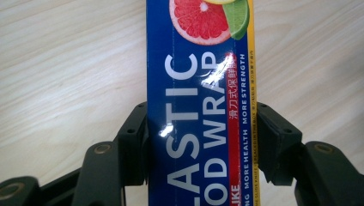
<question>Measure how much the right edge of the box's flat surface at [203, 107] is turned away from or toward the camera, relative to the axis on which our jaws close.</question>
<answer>3° away.</answer>
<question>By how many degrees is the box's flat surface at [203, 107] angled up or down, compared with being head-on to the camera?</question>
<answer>3° up.</answer>
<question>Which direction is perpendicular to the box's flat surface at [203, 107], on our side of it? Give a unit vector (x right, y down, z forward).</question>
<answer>x=0.05, y=-0.07, z=-1.00</answer>
